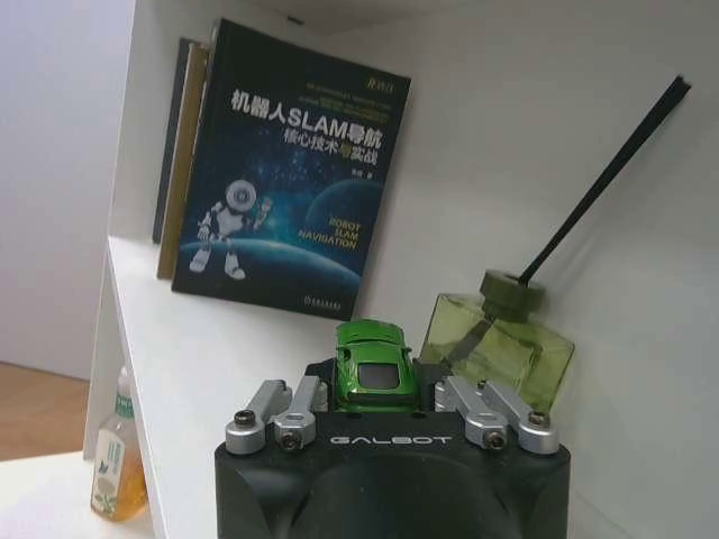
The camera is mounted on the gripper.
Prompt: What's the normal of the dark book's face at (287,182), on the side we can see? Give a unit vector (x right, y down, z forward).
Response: x=0.19, y=0.20, z=-0.96

